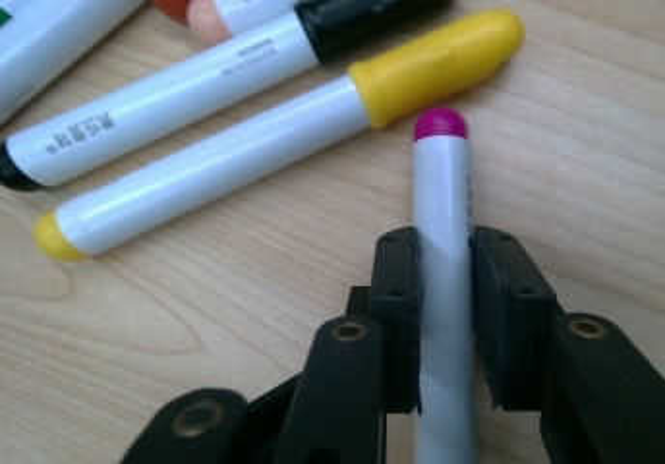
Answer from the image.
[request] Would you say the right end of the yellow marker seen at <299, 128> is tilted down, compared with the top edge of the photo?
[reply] no
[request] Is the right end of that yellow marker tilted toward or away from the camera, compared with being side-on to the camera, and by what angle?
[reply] toward the camera by 8 deg
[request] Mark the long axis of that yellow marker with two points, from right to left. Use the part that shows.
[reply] <522, 25> and <43, 249>
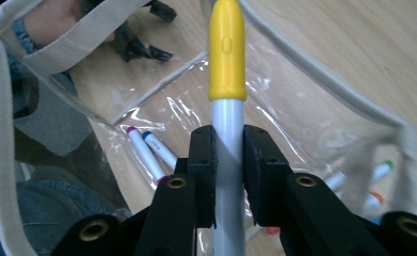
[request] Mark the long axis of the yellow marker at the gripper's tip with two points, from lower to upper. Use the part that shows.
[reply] <228, 100> and <227, 0>
